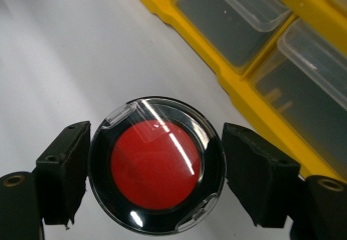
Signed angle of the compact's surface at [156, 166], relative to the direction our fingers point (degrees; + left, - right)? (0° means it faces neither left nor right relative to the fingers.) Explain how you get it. Normal (right, down, forward): x=0.17, y=-0.20, z=-0.96
Fingers: x=-0.18, y=-0.29, z=0.94
Result: 1
